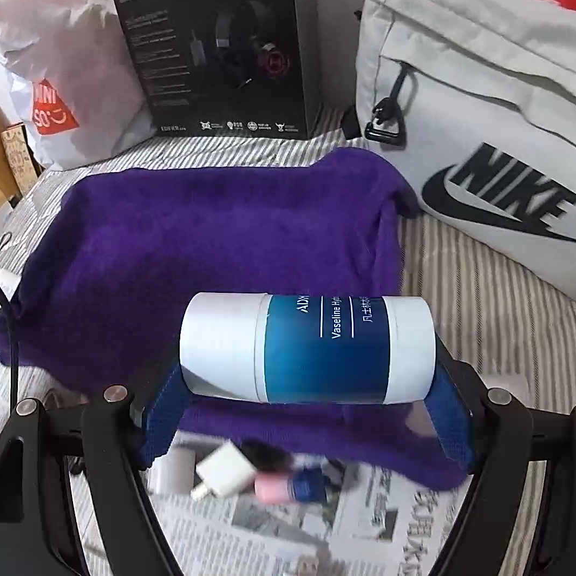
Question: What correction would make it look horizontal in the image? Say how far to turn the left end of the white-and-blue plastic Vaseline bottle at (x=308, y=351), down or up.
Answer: Turn it 3° down.

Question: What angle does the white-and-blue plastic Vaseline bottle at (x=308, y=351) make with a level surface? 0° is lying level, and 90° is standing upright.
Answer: 6°.

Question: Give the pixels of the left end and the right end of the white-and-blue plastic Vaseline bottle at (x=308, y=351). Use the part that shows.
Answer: (x=180, y=338) and (x=437, y=352)

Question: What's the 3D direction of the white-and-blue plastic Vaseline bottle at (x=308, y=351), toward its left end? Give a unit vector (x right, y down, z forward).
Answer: x=-1.00, y=-0.07, z=0.05

